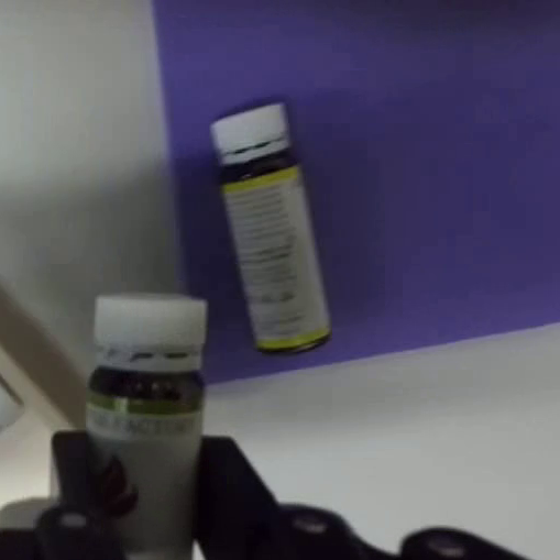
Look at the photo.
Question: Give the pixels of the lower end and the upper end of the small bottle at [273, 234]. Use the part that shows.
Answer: [294, 353] and [251, 110]

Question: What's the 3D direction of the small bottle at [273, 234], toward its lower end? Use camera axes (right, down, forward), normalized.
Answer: x=0.19, y=0.97, z=0.16

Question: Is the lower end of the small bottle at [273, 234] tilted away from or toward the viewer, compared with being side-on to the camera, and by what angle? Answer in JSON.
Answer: {"direction": "away", "degrees": 6}

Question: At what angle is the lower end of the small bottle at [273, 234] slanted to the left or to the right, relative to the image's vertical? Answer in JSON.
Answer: {"direction": "right", "degrees": 10}

